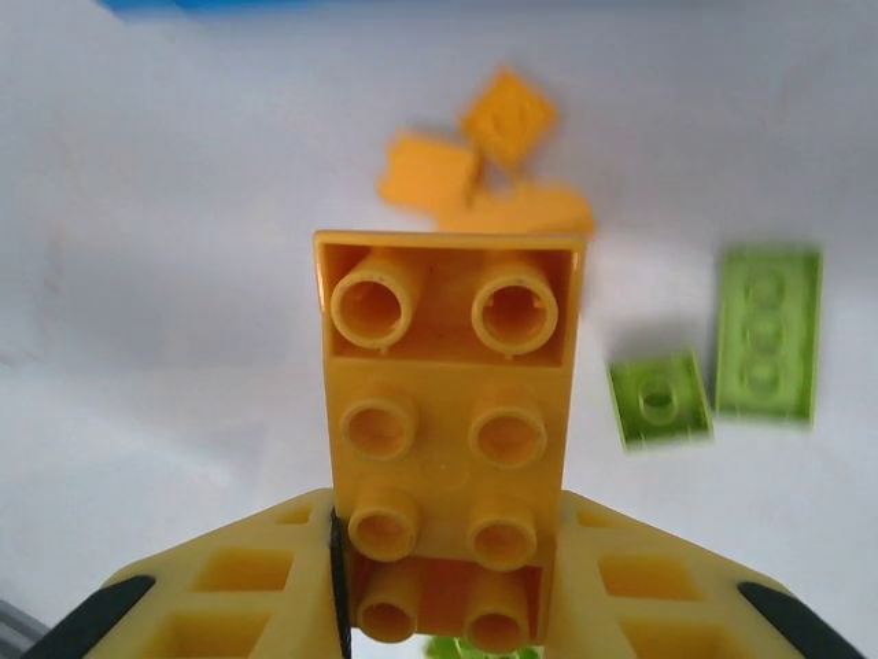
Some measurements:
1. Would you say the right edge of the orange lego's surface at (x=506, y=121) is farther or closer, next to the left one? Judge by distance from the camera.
Closer.
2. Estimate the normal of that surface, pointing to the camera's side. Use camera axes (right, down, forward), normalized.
(-0.28, 0.07, -0.96)
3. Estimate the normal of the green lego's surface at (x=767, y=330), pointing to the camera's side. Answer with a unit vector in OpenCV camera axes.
(-0.36, -0.03, -0.93)
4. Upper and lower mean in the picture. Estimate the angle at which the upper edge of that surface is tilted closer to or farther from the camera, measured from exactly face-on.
Farther from the camera by 2 degrees.
